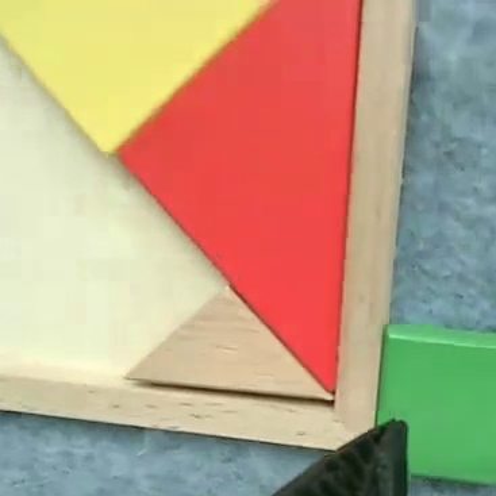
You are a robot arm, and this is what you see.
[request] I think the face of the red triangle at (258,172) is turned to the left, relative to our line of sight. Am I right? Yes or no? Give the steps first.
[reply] Normal (right, down, forward): (-0.34, 0.11, -0.93)
Result: yes
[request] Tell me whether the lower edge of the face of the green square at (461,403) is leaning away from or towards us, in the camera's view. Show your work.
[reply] Normal (right, down, forward): (-0.37, 0.12, -0.92)
Result: away from us
